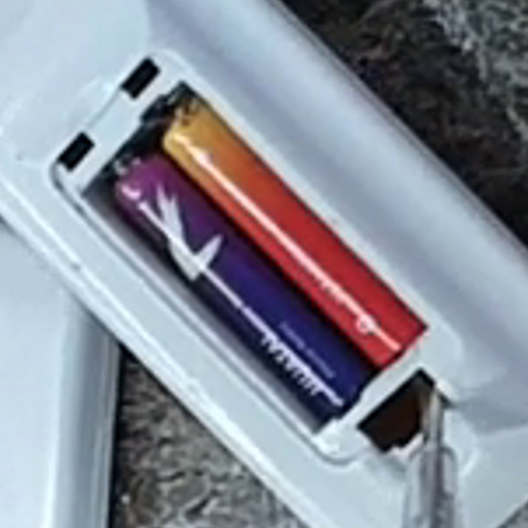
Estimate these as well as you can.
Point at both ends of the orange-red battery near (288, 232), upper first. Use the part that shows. (173, 112) and (403, 351)
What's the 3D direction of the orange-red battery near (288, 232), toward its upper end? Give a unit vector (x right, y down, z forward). x=-0.69, y=-0.72, z=0.05
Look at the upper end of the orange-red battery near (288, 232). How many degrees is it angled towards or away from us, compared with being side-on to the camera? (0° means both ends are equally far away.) Away from us by 3°
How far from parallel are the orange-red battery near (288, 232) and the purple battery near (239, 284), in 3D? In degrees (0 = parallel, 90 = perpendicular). 2°
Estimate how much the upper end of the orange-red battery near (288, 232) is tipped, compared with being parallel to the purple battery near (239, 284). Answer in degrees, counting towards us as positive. 1
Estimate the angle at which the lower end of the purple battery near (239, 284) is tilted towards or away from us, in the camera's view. Towards us by 4°
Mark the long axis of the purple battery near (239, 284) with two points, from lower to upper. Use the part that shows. (350, 405) and (130, 163)
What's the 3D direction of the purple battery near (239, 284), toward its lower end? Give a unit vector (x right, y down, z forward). x=0.67, y=0.74, z=-0.06
